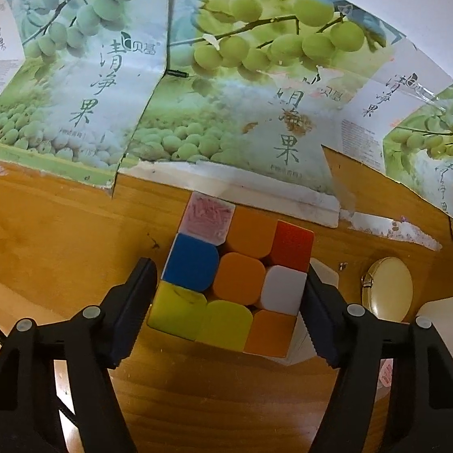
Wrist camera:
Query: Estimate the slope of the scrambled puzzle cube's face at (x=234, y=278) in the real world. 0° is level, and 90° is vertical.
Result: 1°
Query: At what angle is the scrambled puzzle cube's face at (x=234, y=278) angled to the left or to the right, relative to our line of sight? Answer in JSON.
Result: {"direction": "right", "degrees": 15}
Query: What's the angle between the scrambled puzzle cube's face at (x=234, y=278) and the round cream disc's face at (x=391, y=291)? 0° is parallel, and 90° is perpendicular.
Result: 4°
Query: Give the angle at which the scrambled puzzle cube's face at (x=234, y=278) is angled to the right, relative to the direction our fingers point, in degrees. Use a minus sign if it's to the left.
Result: 13
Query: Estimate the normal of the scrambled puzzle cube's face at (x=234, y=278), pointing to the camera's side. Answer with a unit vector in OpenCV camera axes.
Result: [0.22, -0.22, -0.95]
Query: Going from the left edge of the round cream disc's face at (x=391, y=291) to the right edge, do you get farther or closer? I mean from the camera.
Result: farther
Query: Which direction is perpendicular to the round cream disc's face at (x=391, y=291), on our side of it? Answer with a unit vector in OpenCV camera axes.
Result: [0.15, -0.22, -0.96]
